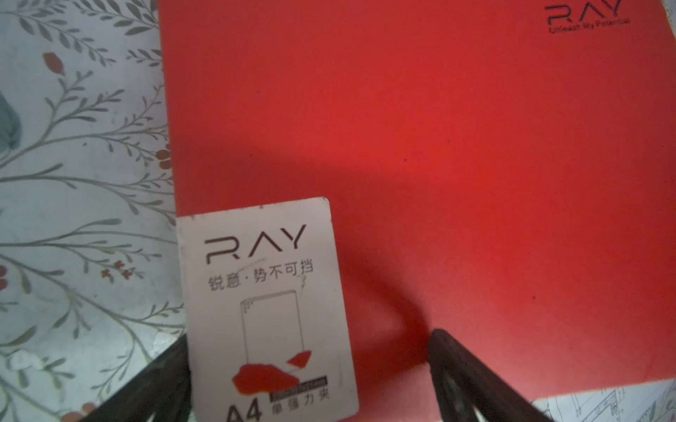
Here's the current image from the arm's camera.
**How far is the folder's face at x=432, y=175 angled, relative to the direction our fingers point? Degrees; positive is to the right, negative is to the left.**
5

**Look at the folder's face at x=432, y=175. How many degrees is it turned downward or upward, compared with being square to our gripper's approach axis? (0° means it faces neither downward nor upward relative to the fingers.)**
upward by 30 deg

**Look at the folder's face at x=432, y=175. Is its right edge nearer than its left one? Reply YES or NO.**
NO

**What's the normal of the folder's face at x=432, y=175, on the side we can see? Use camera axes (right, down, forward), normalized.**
(0.17, -0.06, -0.98)

